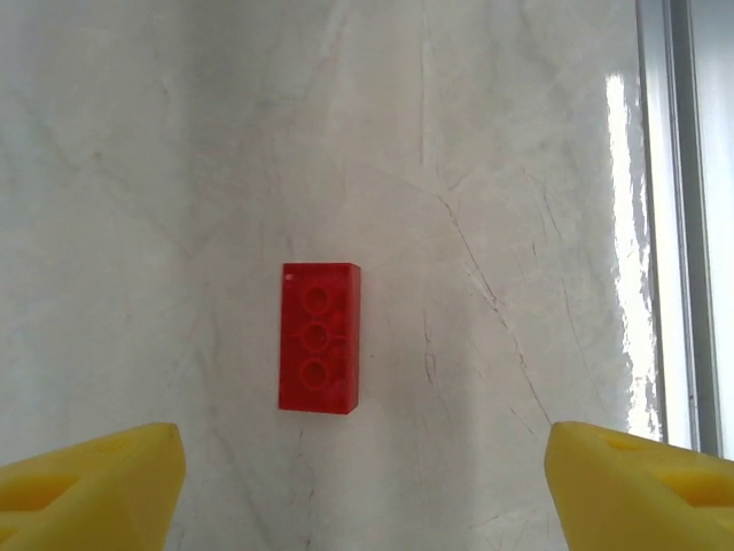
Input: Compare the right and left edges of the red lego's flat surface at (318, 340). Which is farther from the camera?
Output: left
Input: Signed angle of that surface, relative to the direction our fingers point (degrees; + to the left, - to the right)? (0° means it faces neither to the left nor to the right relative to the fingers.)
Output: 16
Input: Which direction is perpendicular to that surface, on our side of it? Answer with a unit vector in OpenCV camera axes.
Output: [-0.22, -0.08, -0.97]
